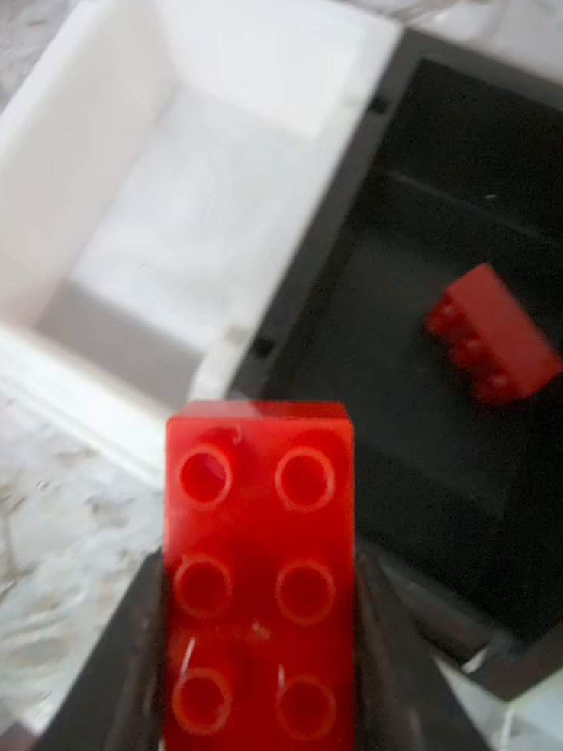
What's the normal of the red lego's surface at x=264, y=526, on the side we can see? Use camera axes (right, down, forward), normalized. (-0.02, 0.05, -1.00)
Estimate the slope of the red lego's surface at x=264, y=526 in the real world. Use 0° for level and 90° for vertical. 11°
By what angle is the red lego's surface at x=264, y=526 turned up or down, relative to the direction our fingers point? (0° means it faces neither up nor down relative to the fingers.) 33° up
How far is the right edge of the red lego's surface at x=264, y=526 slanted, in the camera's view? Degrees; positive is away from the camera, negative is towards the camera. -3
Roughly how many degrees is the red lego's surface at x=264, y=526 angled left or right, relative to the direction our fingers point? 5° left
